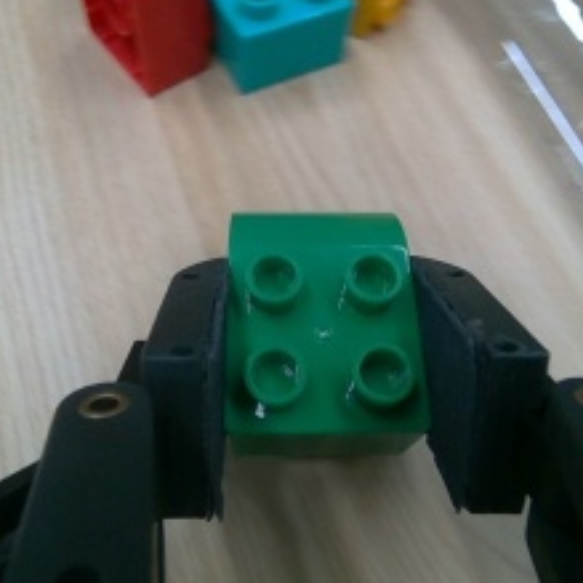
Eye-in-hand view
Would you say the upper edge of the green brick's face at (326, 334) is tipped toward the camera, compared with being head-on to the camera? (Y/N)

N

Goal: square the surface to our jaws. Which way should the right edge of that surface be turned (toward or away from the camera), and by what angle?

0 degrees

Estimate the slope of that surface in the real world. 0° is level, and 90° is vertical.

2 degrees

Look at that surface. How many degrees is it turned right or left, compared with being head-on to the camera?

6 degrees right

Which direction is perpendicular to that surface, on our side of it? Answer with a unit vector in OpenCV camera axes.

x=0.05, y=-0.43, z=-0.90

